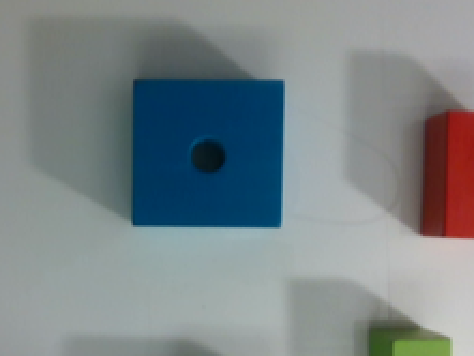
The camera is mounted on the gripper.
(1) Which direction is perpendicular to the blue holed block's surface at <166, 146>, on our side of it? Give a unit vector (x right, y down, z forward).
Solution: x=0.11, y=-0.03, z=-0.99
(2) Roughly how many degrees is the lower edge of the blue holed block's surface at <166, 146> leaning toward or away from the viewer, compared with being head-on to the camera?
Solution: toward by 4°
